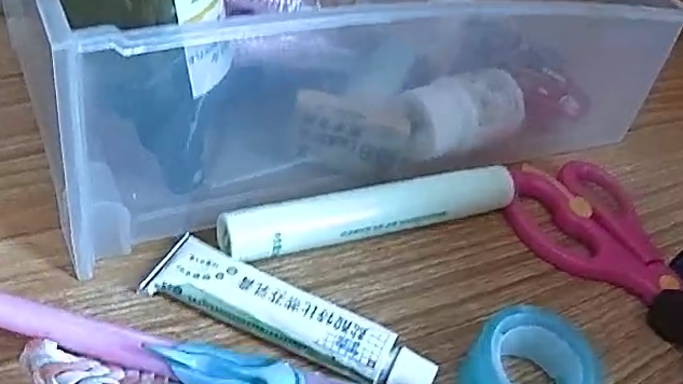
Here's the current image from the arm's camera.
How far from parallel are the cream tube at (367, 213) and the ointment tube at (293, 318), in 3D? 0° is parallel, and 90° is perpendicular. 51 degrees
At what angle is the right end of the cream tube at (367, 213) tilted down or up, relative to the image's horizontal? 12 degrees up
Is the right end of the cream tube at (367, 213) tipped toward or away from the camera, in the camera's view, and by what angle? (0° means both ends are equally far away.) 30 degrees away
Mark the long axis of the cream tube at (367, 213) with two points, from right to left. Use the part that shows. (513, 183) and (219, 244)
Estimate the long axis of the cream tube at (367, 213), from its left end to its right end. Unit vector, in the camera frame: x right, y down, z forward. x=0.87, y=-0.17, z=0.45
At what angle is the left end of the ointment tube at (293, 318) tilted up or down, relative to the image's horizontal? 25 degrees up
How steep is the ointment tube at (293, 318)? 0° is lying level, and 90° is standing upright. 5 degrees
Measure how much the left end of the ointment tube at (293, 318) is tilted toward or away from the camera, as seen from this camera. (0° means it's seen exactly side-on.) 14 degrees away
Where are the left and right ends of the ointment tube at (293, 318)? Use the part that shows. (154, 254) and (432, 382)
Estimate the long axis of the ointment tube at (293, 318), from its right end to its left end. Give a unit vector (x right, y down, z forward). x=-0.91, y=-0.35, z=0.23
